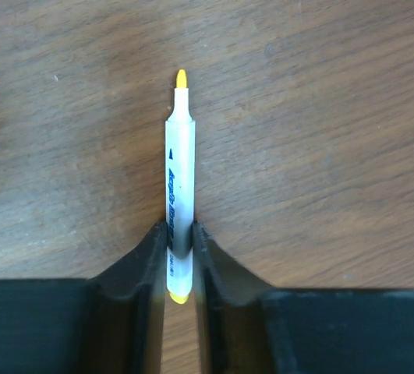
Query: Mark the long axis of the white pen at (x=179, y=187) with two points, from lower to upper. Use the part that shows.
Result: (x=180, y=303) and (x=179, y=69)
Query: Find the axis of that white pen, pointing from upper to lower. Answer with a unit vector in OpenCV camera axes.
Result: [-0.03, 0.95, 0.32]
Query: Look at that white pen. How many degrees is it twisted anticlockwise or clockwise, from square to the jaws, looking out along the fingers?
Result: 0°.
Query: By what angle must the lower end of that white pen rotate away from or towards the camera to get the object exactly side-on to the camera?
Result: Turn it towards the camera by 21°.
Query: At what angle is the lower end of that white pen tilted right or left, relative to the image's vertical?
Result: 0°.
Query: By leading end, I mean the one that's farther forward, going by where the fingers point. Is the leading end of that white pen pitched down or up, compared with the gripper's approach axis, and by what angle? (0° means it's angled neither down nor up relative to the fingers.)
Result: Up by 59°.
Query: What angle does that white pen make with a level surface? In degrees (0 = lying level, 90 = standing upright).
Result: 3°.
